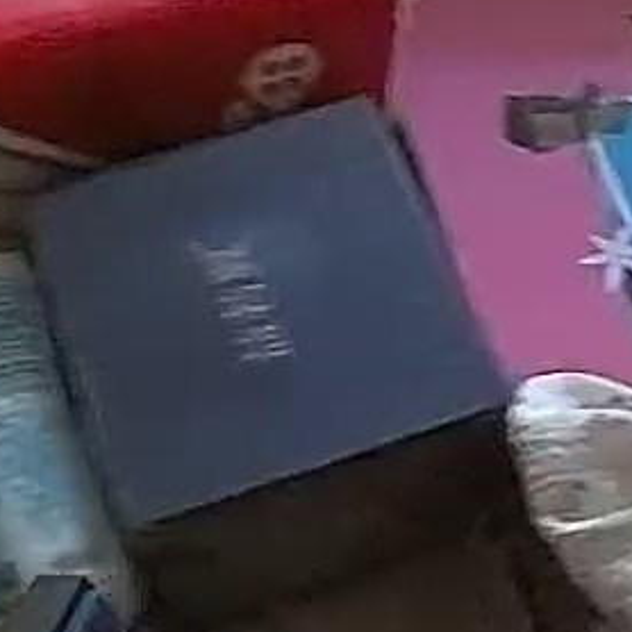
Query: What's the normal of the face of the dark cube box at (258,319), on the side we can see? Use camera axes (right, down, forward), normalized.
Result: x=0.03, y=-0.49, z=-0.87
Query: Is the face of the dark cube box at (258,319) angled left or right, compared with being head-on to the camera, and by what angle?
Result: 0 degrees
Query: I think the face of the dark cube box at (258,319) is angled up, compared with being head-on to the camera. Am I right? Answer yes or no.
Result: yes
